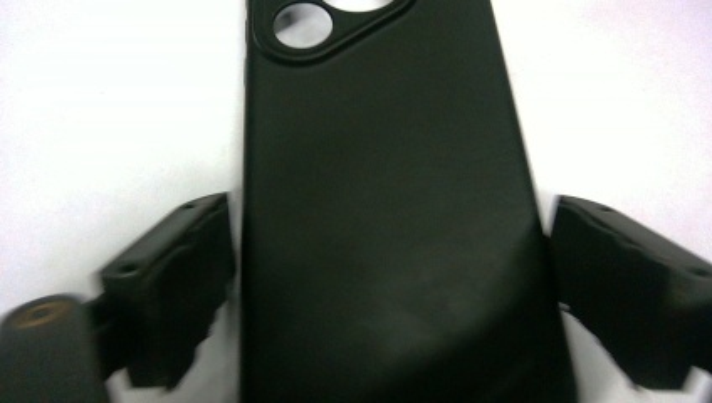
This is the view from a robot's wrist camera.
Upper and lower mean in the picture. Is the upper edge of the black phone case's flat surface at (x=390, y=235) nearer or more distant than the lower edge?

more distant

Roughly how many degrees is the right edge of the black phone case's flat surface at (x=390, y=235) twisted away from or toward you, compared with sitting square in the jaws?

2° away from me

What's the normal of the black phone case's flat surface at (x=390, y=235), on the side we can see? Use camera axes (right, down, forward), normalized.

(0.04, -0.27, -0.96)

